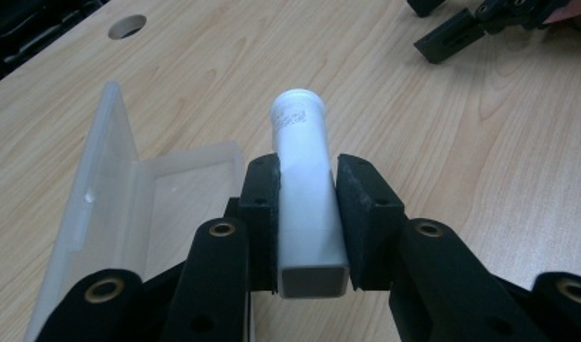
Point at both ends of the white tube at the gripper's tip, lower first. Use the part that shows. (313, 297) and (299, 88)
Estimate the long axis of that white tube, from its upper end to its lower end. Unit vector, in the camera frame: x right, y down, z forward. [0.02, 0.75, -0.66]
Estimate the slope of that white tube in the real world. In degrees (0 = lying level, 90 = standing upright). 8°.
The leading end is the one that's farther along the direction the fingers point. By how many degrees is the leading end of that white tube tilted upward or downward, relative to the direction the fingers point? Up by 31°.
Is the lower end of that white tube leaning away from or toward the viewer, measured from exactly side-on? Toward.
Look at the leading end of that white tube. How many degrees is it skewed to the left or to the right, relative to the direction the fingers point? 0°.
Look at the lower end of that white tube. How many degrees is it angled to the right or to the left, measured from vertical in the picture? Right by 4°.
